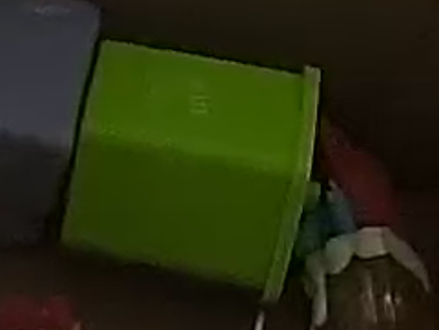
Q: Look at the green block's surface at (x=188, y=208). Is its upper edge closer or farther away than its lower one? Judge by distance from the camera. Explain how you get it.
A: Normal (right, down, forward): (-0.10, 0.39, -0.92)
Result: Closer.
